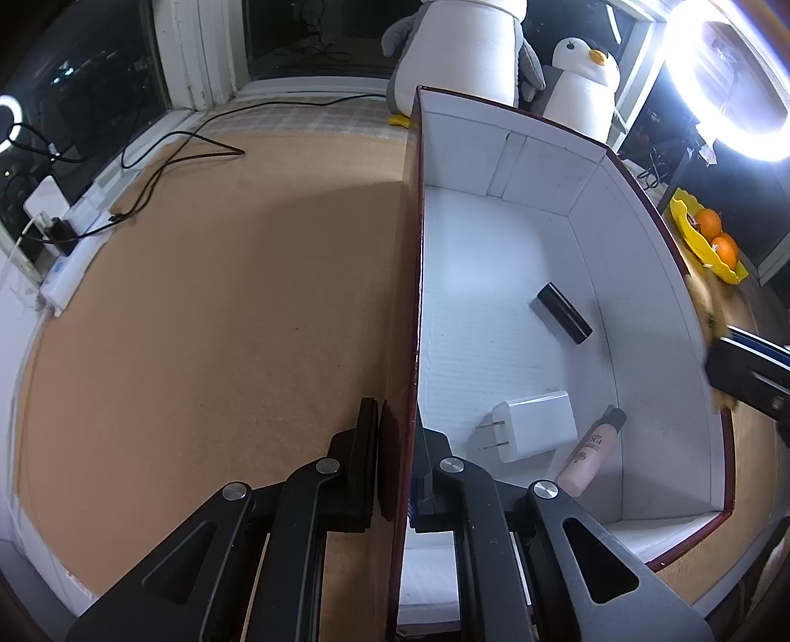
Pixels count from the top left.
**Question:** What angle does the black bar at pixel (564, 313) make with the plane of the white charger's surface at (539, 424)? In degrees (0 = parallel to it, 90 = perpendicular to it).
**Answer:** 2 degrees

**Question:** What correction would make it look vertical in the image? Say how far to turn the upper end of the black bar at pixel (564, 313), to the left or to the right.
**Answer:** Turn it 39 degrees to the right

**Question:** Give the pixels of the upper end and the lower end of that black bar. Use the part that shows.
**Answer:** (543, 287) and (585, 339)

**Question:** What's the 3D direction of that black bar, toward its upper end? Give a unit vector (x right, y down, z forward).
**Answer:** [-0.58, -0.75, 0.31]

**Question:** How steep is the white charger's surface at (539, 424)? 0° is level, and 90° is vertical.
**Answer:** 1 degree

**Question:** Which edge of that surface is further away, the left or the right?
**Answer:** The right edge

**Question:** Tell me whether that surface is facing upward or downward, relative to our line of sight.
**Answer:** Upward

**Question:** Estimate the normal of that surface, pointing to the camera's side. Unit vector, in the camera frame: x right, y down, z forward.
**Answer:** [0.09, -0.48, -0.87]

